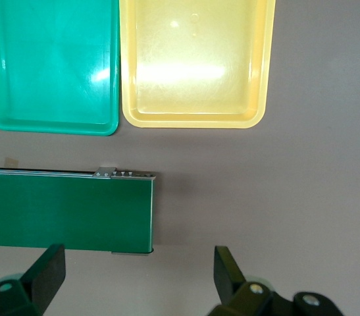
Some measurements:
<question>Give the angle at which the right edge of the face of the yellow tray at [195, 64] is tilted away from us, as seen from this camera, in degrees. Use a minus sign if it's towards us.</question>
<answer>6</answer>
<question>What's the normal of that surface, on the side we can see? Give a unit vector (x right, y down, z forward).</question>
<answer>[0.05, 0.23, -0.97]</answer>
